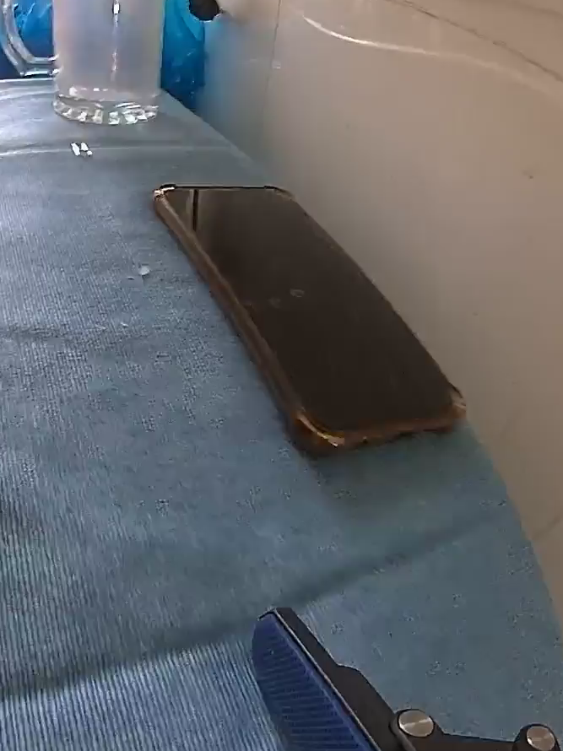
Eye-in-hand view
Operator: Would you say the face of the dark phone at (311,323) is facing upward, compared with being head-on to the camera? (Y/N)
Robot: Y
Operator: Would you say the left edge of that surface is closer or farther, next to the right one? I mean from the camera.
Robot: Closer.
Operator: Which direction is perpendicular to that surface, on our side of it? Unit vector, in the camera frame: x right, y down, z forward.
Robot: x=0.29, y=-0.68, z=-0.67
